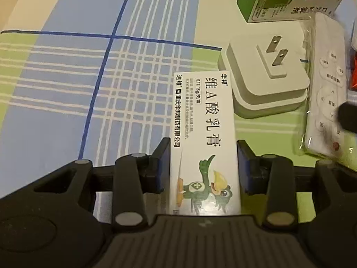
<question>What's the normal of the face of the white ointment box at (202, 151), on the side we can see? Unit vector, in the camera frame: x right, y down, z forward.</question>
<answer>(-0.11, -0.38, -0.92)</answer>
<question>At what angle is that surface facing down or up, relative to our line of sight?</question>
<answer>18 deg up</answer>
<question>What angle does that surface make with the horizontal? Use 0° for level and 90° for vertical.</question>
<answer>10 deg</answer>
